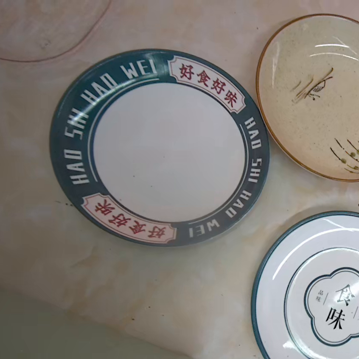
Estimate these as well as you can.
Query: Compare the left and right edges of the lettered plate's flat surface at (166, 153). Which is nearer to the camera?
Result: Right.
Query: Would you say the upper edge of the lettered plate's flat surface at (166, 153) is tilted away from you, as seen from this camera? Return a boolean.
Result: True
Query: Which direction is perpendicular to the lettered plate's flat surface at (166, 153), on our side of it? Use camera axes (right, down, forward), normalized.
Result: [-0.26, -0.30, -0.92]
